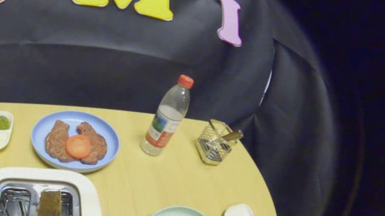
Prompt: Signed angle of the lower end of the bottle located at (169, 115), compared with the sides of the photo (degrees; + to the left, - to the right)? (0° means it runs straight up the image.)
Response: 26

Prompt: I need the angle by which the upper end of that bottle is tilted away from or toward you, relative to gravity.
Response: Away from me by 5 deg

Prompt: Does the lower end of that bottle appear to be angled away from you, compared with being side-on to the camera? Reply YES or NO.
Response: YES

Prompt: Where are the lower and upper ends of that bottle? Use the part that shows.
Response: (148, 154) and (186, 75)

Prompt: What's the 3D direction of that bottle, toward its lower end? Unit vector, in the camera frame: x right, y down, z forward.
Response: (-0.45, 0.87, 0.23)

